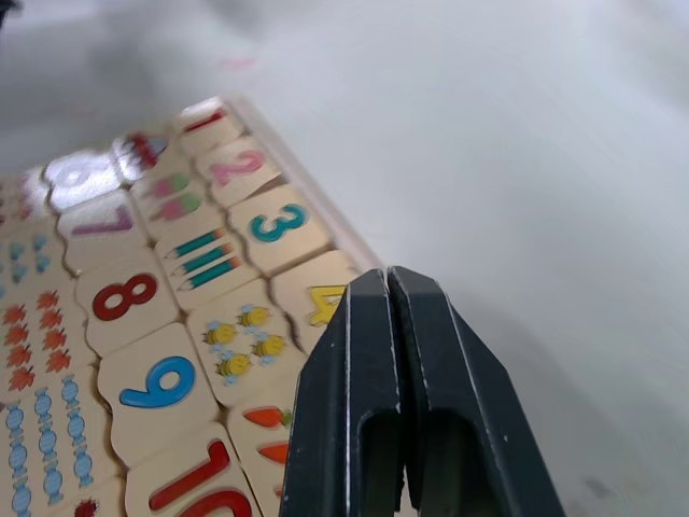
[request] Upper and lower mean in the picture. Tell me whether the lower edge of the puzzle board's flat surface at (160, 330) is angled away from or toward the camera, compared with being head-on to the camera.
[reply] Toward.
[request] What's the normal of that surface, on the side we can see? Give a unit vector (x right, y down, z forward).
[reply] x=-0.05, y=-0.59, z=-0.80
